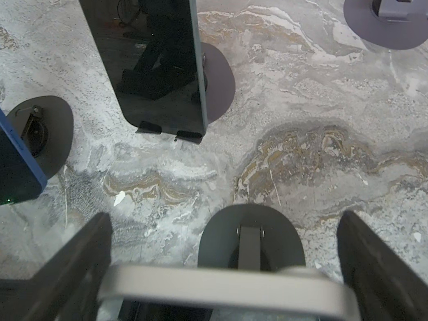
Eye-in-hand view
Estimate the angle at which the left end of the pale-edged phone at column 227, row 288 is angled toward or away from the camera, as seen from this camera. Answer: 5° away from the camera.
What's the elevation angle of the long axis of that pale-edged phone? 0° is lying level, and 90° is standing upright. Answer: 2°.
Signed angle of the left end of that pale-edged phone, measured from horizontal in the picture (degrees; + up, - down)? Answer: 4
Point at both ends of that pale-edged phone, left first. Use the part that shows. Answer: column 101, row 279 and column 356, row 297
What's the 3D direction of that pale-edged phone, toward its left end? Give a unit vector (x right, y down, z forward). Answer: [-0.99, -0.03, 0.14]
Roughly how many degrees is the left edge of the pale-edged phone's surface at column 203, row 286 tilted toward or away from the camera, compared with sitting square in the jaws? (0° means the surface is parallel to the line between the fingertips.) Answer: 6° away from the camera.
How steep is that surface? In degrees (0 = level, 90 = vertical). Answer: 10°.
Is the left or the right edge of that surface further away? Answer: The left edge.
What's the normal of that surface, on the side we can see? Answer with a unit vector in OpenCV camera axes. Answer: [-0.14, -0.28, -0.95]
